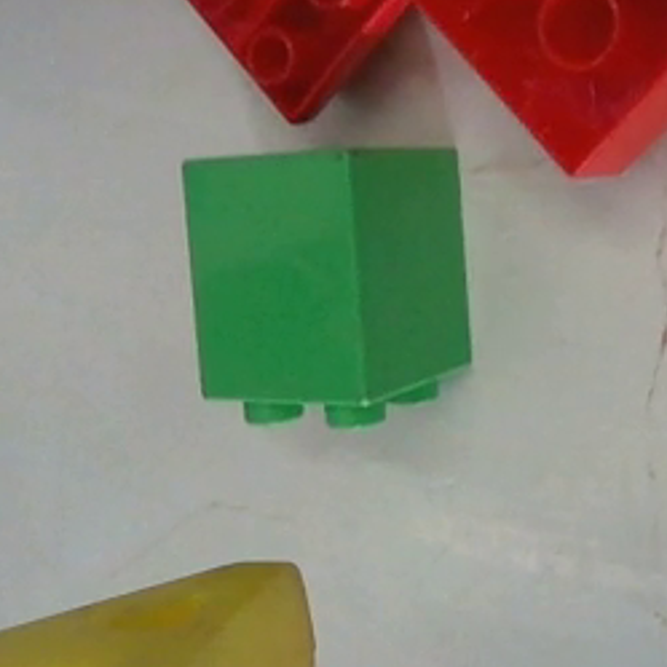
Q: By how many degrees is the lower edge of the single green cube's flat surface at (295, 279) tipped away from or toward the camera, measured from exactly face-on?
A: 8 degrees away from the camera
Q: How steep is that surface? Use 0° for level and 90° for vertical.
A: 1 degree
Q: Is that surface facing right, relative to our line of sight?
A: No
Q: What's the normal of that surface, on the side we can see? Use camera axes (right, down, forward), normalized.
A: [-0.60, 0.15, -0.78]
